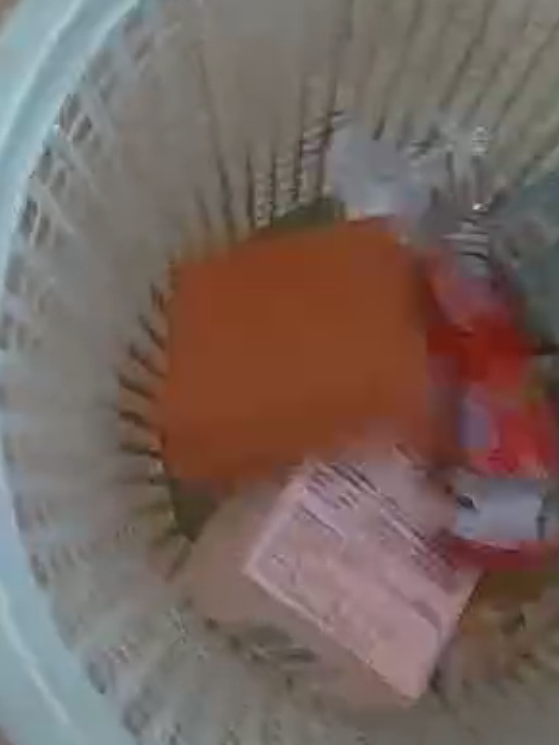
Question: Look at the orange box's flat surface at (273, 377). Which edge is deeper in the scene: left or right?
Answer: the left edge

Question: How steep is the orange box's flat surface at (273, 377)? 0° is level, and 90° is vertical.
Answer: 15 degrees

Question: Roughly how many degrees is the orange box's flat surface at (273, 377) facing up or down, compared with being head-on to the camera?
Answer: 6 degrees up

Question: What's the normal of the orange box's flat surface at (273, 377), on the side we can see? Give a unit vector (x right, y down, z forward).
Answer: x=-0.17, y=-0.10, z=-0.98

